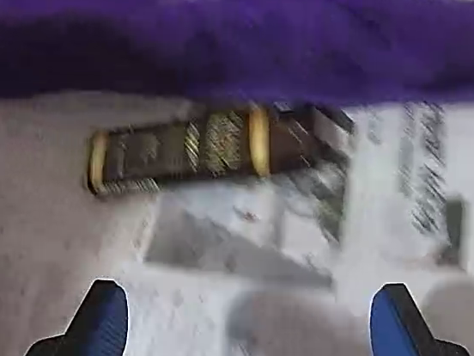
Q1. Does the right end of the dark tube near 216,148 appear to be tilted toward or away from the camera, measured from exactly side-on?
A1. toward

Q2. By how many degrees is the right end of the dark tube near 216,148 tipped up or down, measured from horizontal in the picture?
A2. 8 deg up

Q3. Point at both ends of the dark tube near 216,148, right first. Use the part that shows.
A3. 349,129 and 83,167

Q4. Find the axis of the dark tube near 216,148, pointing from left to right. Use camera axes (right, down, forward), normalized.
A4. x=0.98, y=-0.13, z=-0.18

